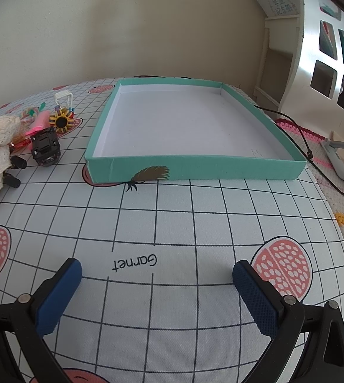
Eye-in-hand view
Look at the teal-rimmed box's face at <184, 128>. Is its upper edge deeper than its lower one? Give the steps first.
Normal (right, down, forward): (0.07, -0.66, -0.75)
Result: yes
